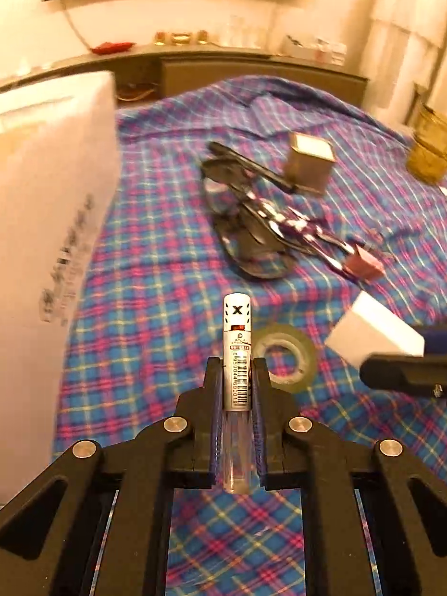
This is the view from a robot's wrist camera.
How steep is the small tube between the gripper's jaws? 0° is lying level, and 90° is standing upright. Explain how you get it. Ends: lower (x=237, y=493); upper (x=236, y=293)
Axis, upper to lower (right, down, forward): x=0.00, y=0.97, z=-0.24
Up: x=0.06, y=-0.58, z=-0.81
Result: 22°
